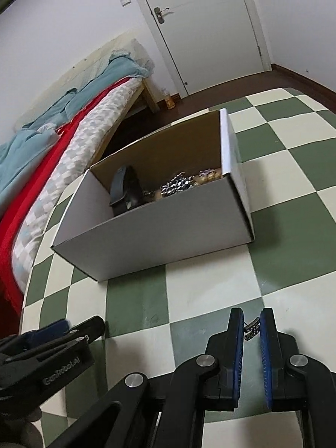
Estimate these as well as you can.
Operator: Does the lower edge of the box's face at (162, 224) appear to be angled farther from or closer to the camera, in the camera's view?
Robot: Farther
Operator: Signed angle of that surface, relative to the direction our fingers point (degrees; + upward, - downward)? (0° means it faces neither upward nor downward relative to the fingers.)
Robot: -41
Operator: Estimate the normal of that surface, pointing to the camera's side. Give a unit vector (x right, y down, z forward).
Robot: [-0.08, 0.74, -0.67]
